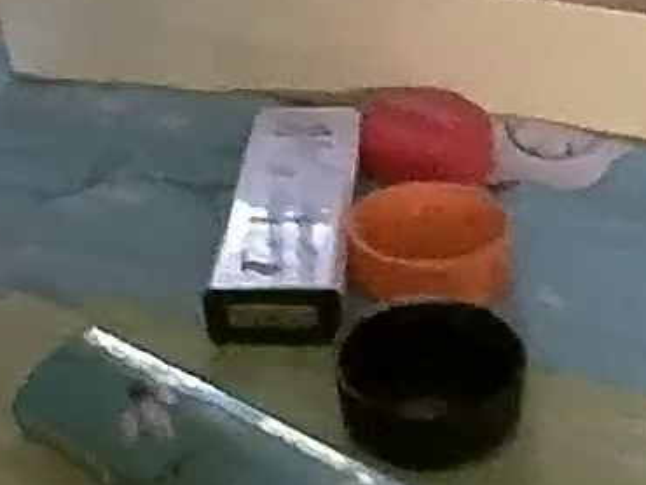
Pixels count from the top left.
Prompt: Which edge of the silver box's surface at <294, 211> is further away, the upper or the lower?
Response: Upper.

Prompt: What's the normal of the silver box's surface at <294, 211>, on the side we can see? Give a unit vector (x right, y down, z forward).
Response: (-0.07, -0.85, -0.52)

